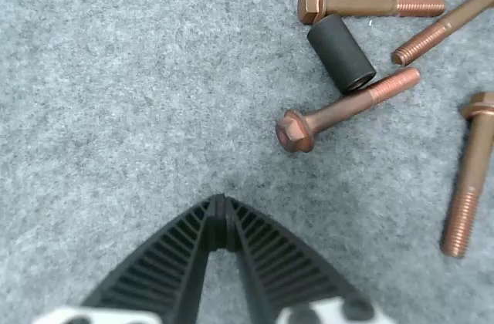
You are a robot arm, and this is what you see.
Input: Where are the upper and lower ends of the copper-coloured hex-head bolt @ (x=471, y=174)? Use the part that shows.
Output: (x=489, y=91) and (x=453, y=256)
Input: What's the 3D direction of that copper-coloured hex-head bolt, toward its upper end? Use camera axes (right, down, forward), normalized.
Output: x=0.33, y=-0.93, z=0.15
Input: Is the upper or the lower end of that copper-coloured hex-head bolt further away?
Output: The upper end.
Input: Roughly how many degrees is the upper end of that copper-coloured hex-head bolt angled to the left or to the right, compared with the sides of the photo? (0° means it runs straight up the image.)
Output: To the right by 12 degrees.
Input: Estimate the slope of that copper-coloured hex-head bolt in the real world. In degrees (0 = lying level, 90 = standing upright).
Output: 5 degrees.
